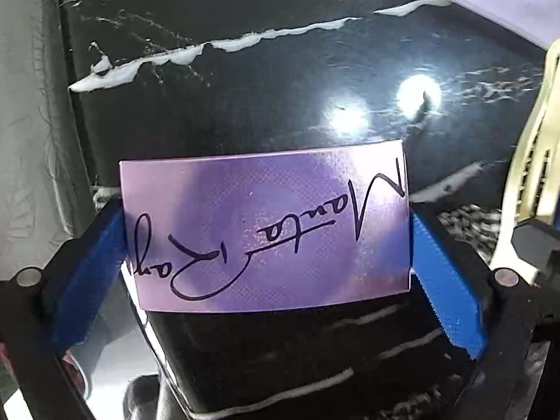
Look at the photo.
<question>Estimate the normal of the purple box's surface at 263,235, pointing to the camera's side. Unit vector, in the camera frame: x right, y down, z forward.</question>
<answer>(0.05, 0.13, -0.99)</answer>
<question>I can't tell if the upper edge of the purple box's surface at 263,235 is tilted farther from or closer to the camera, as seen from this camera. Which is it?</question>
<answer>Closer</answer>
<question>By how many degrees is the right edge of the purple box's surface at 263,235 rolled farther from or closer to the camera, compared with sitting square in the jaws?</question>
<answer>Closer by 1°</answer>
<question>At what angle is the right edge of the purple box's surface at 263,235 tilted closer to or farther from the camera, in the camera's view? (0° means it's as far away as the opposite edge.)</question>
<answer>0°</answer>
